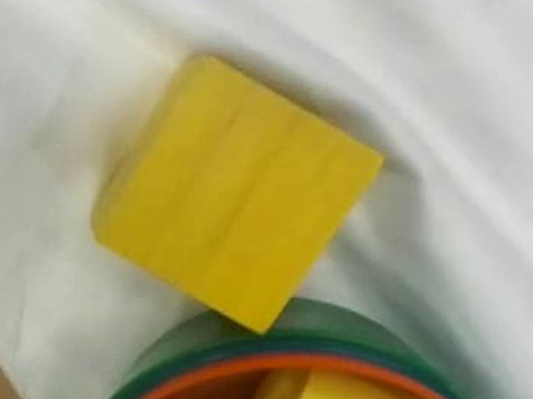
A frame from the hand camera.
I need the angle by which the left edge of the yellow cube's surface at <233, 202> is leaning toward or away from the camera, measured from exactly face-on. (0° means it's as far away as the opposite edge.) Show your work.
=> Normal (right, down, forward): x=0.15, y=0.07, z=-0.99
Result: Toward by 7°
